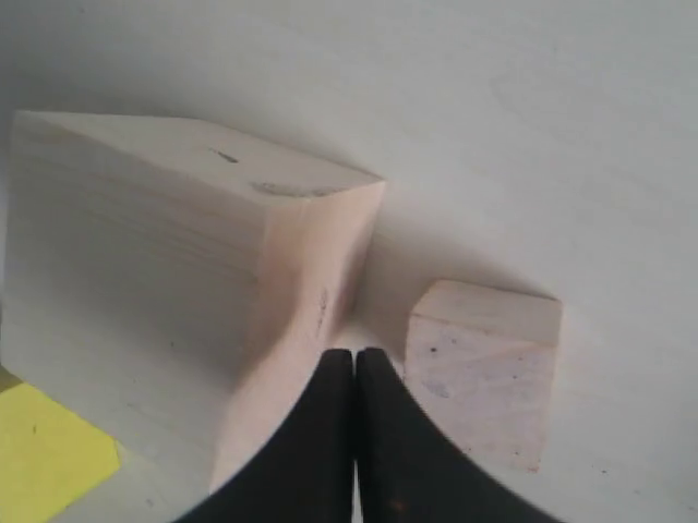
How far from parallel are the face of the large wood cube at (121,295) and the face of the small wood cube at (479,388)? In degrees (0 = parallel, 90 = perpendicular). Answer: 2°
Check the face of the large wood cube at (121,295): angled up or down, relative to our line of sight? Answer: down
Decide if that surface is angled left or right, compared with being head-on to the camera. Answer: left
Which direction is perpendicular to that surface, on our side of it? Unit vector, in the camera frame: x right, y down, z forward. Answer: (-0.39, 0.21, -0.89)
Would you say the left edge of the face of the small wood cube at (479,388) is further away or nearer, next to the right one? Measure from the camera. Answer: further away
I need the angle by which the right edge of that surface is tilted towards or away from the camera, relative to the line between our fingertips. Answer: 22° towards
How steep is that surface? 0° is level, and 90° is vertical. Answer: 2°
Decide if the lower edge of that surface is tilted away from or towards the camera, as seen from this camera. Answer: away
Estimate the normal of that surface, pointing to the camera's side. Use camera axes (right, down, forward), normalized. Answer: (-0.36, 0.20, -0.91)
